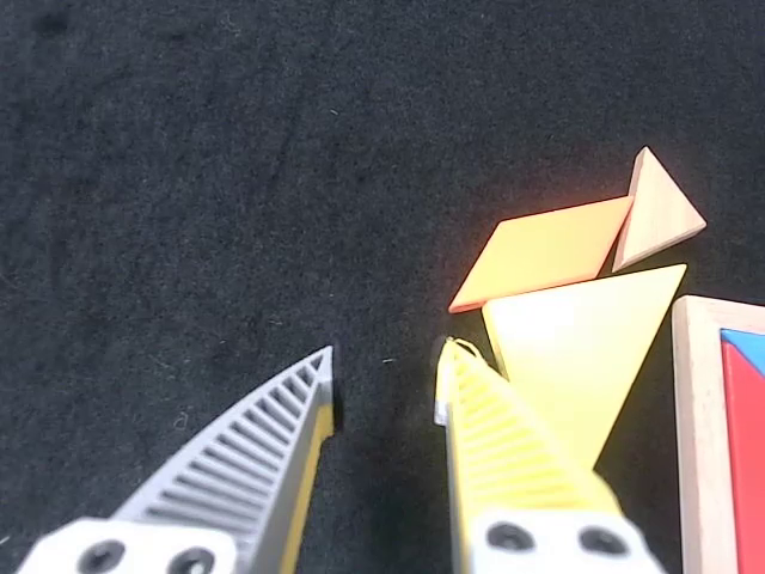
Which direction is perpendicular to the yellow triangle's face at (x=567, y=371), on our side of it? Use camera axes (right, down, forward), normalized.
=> [0.07, -0.34, -0.94]
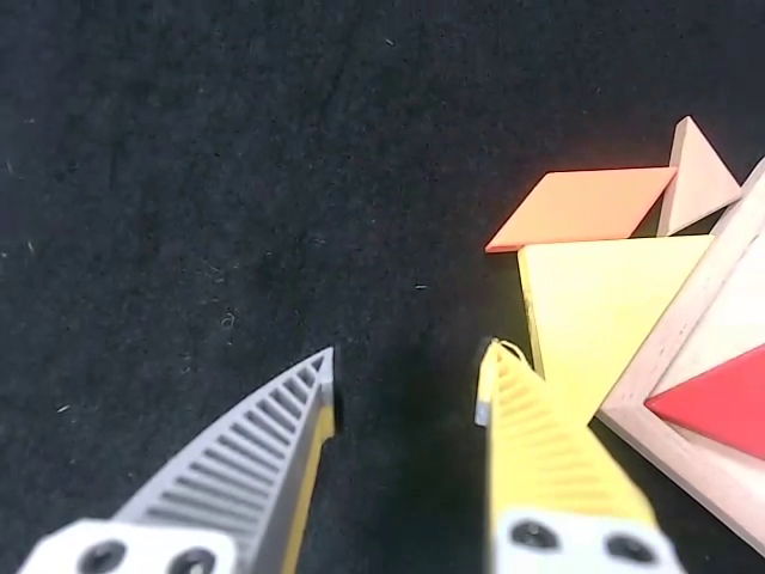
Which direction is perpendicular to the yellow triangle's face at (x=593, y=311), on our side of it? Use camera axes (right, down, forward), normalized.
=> [0.10, -0.21, -0.97]
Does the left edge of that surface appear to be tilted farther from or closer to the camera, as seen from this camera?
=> closer to the camera
